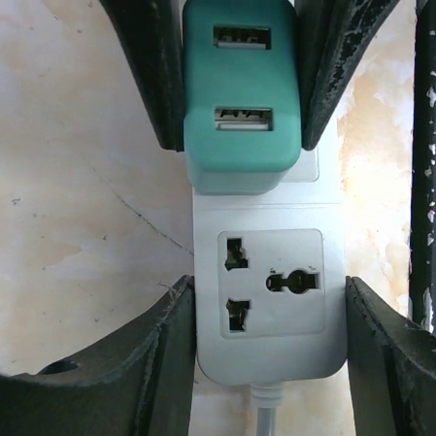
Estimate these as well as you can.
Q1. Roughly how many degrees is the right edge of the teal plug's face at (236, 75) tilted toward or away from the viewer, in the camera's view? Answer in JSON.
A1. {"direction": "away", "degrees": 3}

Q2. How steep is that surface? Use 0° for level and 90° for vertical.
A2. 11 degrees

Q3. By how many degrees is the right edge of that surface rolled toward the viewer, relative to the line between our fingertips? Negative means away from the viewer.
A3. -8

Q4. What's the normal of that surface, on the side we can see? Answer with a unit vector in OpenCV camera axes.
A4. [0.00, 0.01, -1.00]

